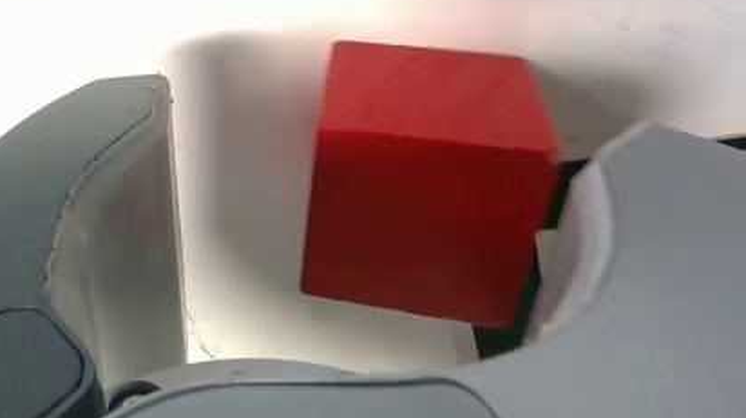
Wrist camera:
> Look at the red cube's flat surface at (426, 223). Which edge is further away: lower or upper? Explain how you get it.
Normal (right, down, forward): x=-0.03, y=0.55, z=-0.83
Result: Lower.
